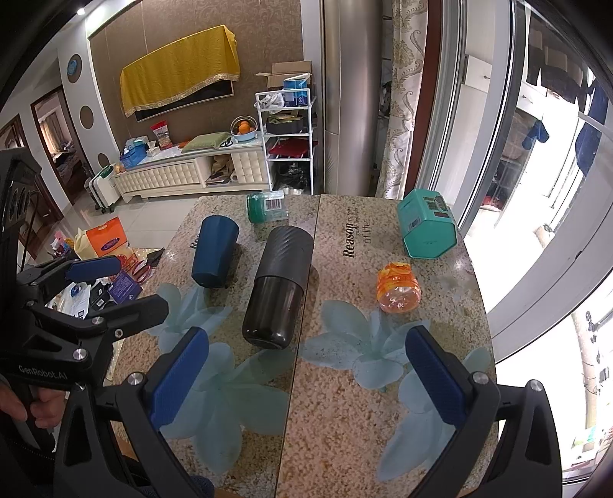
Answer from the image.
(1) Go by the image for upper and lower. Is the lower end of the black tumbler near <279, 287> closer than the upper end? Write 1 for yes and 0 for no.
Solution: 1
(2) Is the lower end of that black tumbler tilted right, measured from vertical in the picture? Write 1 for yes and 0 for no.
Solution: 0
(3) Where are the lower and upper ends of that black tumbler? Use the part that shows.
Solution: <264, 348> and <294, 226>
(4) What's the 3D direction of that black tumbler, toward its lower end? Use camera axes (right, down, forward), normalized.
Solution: [-0.18, 0.83, -0.53]
